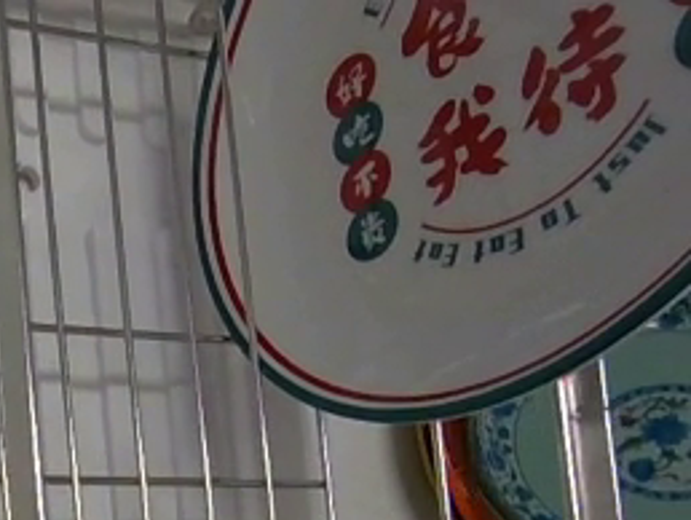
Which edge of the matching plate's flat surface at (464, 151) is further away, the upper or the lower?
Upper.

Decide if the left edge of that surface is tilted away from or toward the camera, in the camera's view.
Away.

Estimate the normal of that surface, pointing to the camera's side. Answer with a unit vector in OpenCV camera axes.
(-0.67, -0.16, -0.73)

